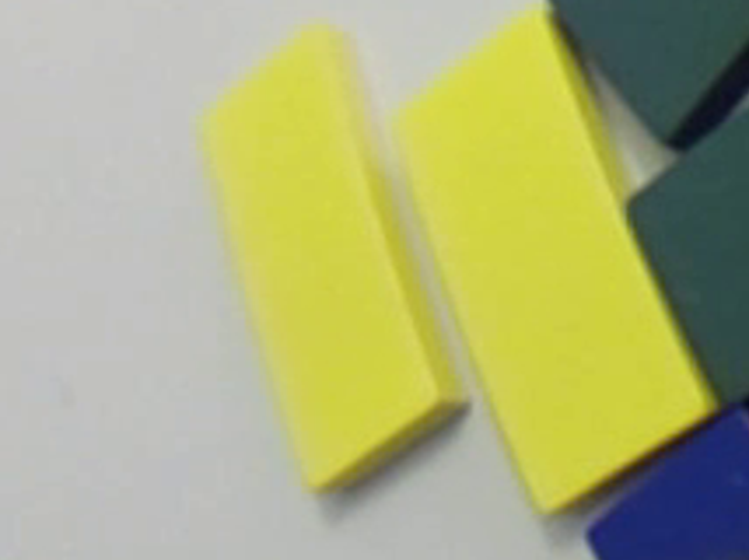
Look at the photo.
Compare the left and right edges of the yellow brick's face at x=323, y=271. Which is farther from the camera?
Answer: Left
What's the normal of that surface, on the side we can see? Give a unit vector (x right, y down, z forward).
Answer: [-0.62, -0.06, -0.78]
